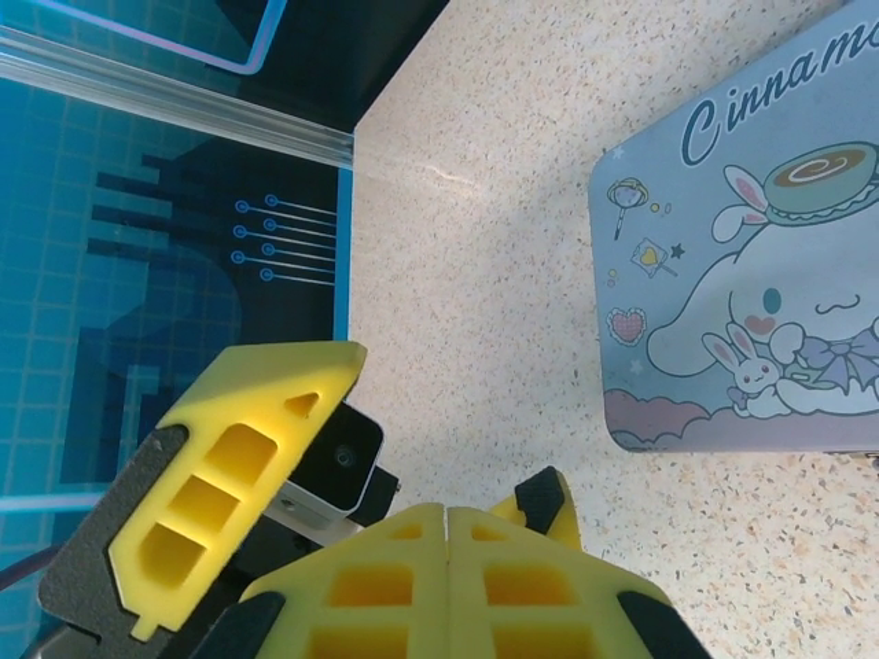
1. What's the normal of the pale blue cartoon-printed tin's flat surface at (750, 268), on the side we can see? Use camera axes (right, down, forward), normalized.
x=-0.86, y=-0.10, z=-0.50
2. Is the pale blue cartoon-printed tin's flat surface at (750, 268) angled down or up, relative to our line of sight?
up
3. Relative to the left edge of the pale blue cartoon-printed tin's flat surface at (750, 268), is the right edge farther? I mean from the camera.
no
